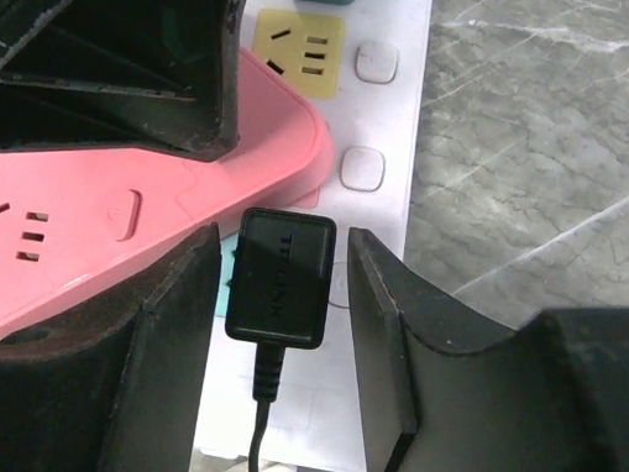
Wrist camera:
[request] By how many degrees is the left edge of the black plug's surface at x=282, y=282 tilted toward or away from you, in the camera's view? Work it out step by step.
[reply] Normal (right, down, forward): x=0.06, y=-0.12, z=-0.99
Result: 0°
